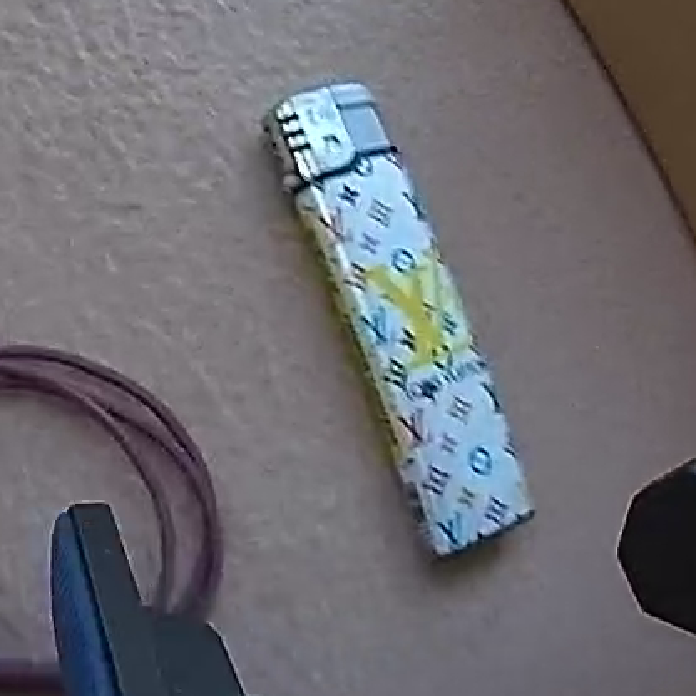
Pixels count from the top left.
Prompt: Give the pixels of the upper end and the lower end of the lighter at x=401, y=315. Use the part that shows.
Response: x=300, y=91 and x=487, y=544

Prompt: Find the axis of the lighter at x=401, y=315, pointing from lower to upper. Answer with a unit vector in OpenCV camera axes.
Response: (-0.38, -0.92, 0.10)

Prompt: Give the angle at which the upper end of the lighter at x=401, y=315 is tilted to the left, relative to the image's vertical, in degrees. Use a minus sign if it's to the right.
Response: 22

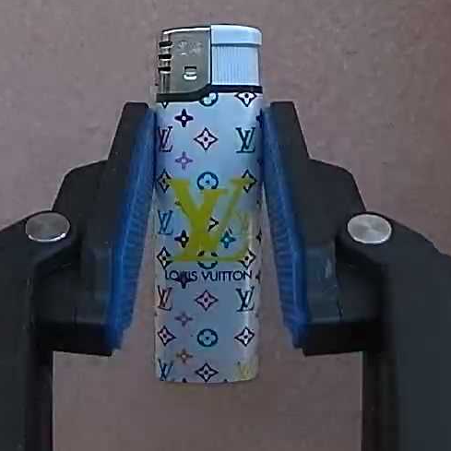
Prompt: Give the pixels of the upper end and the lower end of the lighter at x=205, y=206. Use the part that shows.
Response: x=200, y=25 and x=212, y=384

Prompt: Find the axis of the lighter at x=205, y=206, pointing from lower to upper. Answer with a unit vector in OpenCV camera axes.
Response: (-0.03, -0.99, -0.15)

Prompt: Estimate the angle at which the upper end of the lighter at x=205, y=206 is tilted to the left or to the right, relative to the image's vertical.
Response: 2 deg to the left

